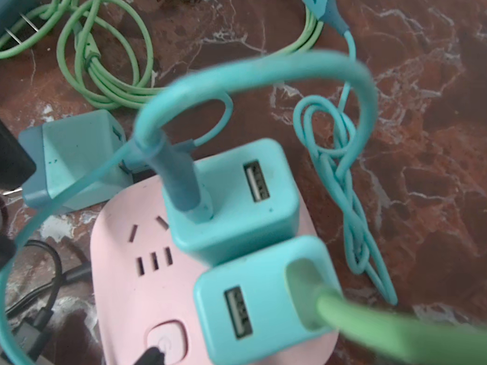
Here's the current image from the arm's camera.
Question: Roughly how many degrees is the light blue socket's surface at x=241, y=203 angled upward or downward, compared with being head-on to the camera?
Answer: upward by 13 degrees

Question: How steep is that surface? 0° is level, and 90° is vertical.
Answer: 1 degree

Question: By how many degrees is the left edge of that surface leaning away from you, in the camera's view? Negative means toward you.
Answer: 7

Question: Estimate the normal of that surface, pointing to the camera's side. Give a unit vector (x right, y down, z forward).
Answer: x=-0.11, y=-0.28, z=-0.95

